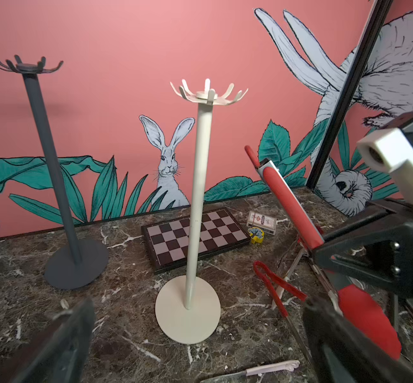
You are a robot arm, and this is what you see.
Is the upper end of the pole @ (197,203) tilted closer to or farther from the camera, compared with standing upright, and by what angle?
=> 1° farther
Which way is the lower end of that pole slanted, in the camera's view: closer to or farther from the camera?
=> farther
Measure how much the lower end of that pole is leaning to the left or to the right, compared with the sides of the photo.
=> 5° left
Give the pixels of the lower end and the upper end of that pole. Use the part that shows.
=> (187,309) and (206,103)
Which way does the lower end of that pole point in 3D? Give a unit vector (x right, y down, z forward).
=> x=-0.10, y=0.85, z=0.51
